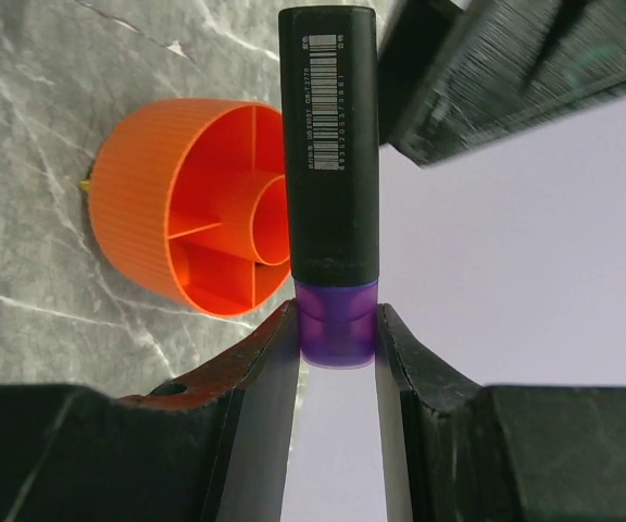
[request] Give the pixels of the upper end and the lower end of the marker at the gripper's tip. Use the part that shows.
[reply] (325, 7) and (338, 368)
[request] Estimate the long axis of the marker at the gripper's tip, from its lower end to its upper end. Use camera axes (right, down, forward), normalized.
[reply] x=-0.05, y=-0.94, z=-0.32
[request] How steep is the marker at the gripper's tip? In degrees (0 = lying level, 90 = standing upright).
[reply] 4 degrees
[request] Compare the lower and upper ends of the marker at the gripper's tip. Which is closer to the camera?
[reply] upper
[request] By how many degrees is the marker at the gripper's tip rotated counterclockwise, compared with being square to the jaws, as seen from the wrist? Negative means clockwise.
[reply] 1
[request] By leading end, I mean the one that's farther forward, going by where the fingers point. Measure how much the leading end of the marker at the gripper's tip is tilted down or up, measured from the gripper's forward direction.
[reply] up by 59 degrees
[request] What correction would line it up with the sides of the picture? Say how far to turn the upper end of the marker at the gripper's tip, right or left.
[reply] turn it right by 2 degrees
